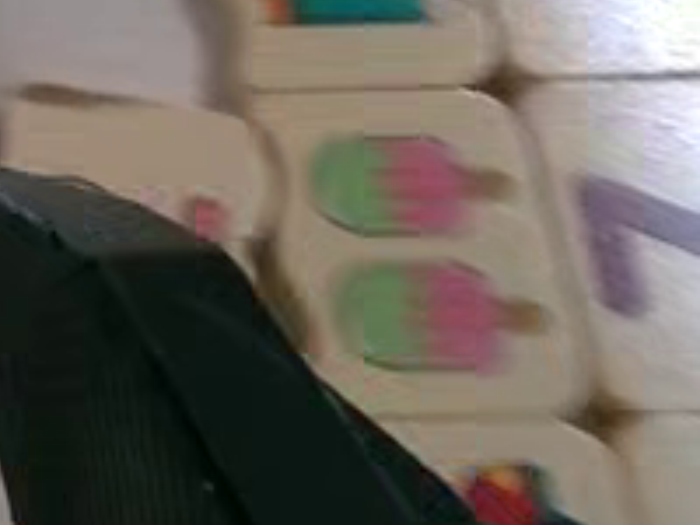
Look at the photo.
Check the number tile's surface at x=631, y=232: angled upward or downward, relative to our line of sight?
up
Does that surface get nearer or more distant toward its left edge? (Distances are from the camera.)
nearer
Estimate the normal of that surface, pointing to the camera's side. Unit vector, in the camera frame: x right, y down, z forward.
[0.34, -0.30, -0.89]
